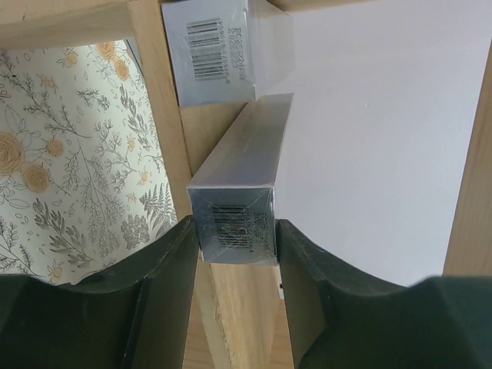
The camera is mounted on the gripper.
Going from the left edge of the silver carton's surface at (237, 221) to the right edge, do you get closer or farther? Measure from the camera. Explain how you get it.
Normal (right, down, forward): [-0.17, 0.45, -0.88]
Result: Closer

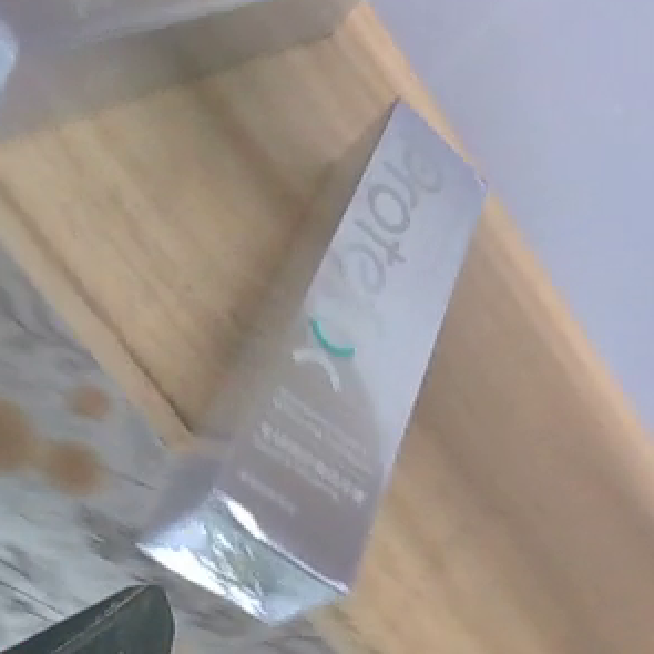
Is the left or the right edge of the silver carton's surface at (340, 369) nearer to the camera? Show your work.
Normal (right, down, forward): [0.56, -0.43, -0.71]
Result: Left

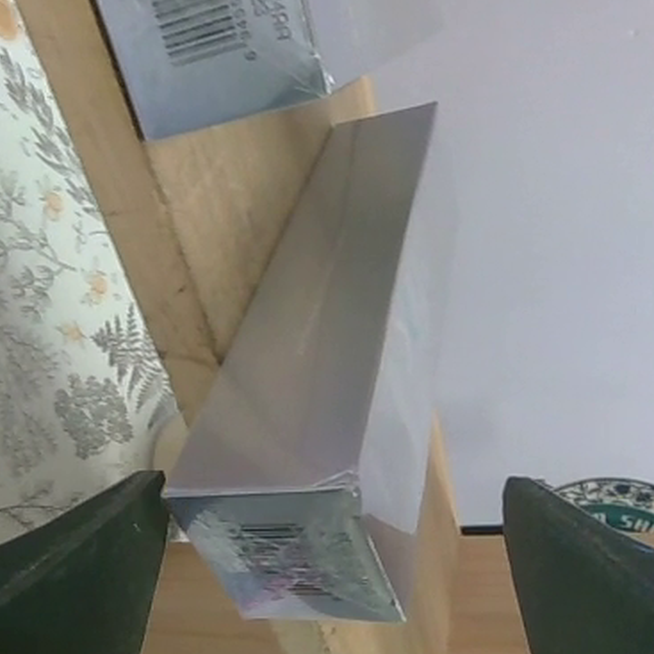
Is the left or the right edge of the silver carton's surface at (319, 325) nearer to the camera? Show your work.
Normal (right, down, forward): [-0.31, -0.78, -0.55]
Result: Right

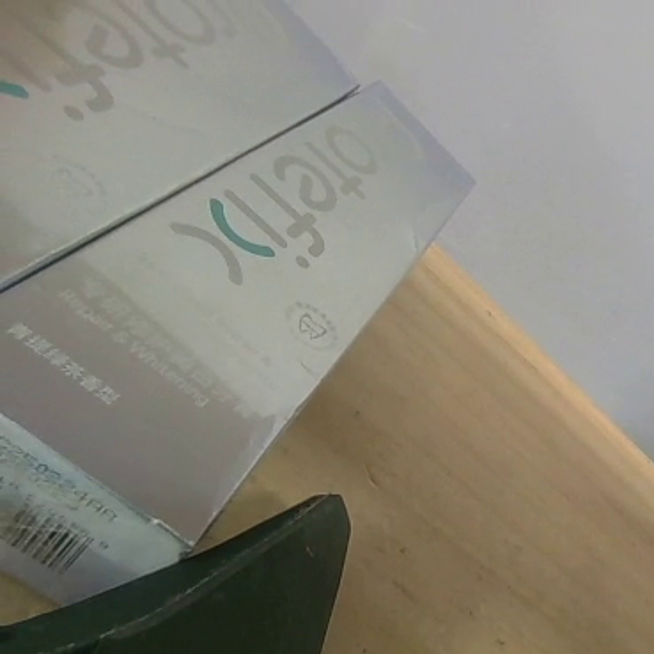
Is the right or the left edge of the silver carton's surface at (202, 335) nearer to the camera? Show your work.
Normal (right, down, forward): [0.55, -0.54, -0.64]
Result: Left

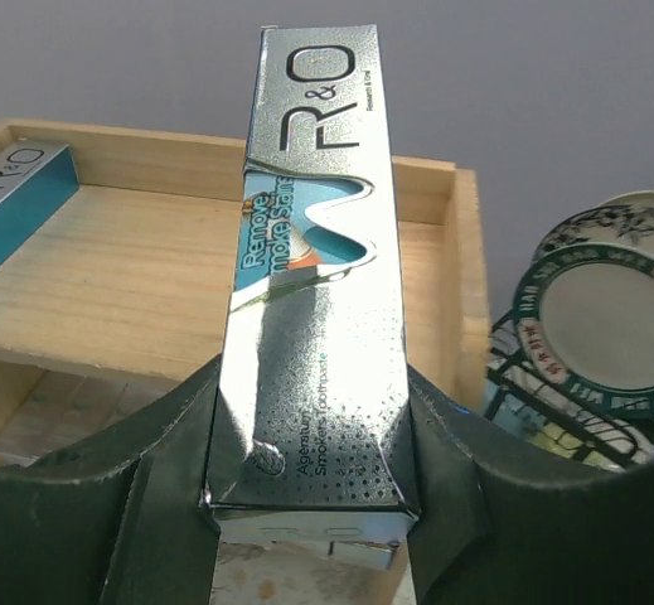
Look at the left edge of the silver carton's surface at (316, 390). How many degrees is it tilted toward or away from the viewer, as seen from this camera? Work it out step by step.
Normal (right, down, forward): [-0.05, -0.58, -0.81]
Result: Away by 4°

